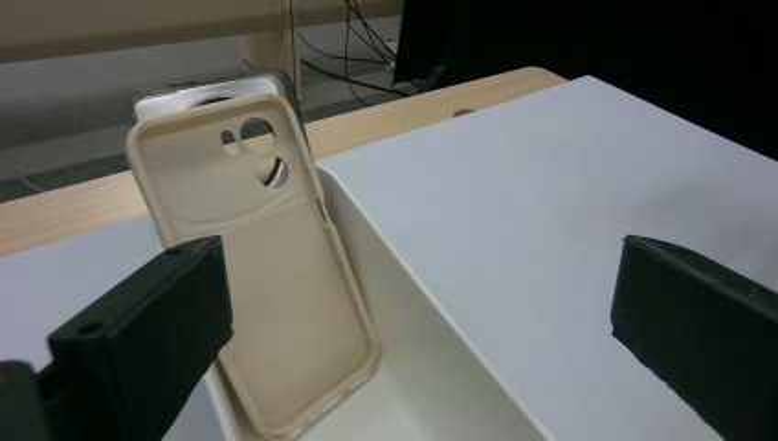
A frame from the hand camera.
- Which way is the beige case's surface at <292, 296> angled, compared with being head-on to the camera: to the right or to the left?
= to the right
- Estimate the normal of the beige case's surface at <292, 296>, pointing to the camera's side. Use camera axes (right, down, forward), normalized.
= [0.57, -0.04, -0.82]
